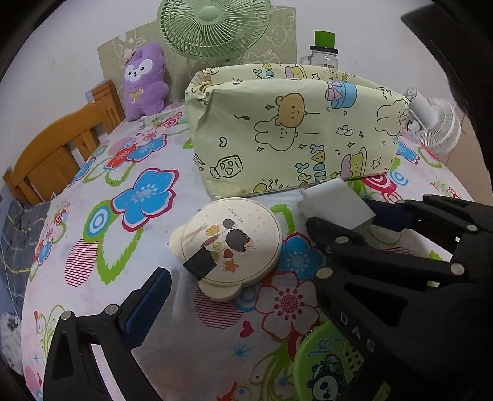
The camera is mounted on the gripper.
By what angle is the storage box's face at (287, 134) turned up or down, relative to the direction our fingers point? 38 degrees down
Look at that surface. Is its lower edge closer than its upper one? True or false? false
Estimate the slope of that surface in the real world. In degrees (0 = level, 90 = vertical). 87 degrees
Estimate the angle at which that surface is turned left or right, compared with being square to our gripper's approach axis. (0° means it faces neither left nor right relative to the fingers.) 13 degrees right
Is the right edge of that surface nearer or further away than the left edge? further away
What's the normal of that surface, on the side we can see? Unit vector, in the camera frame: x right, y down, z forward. (0.17, 0.74, -0.65)
